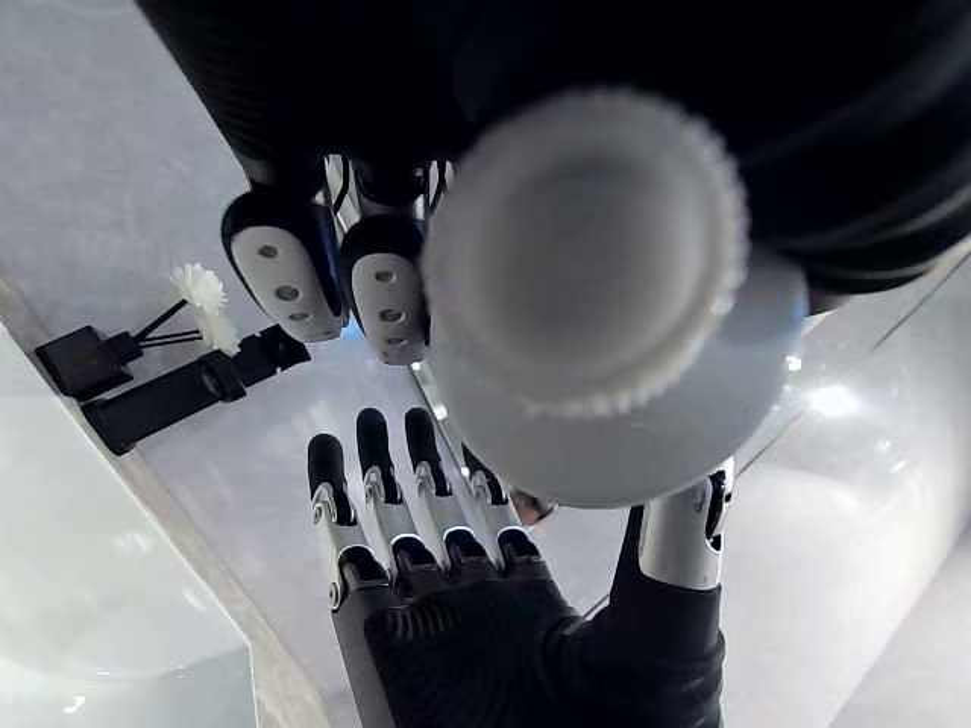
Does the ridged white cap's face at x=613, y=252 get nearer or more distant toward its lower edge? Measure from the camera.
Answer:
more distant
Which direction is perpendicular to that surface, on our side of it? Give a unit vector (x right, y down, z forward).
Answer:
(-0.22, 0.46, -0.86)
